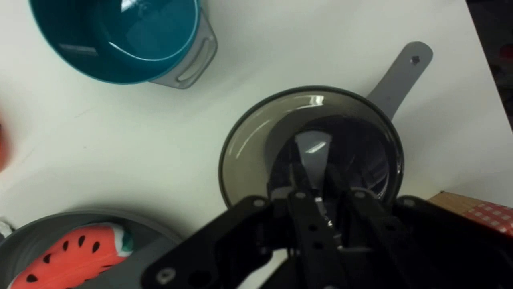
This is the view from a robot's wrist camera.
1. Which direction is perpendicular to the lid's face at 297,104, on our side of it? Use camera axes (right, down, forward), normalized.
[-0.05, 0.25, -0.97]
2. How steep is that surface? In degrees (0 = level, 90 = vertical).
7 deg
